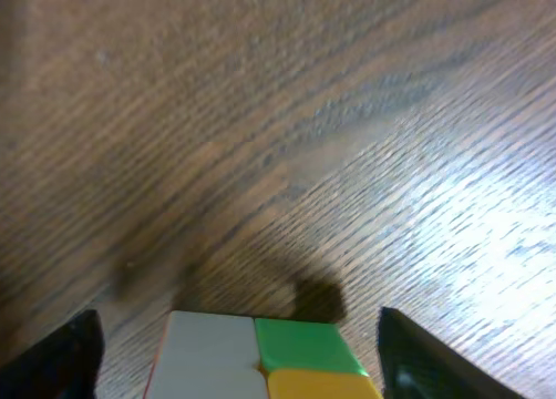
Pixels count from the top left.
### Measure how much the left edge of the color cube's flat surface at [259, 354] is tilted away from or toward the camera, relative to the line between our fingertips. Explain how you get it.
Normal (right, down, forward): [0.11, -0.99, -0.10]
Line between the fingertips: [0.99, 0.01, 0.13]
Result: toward the camera by 5 degrees

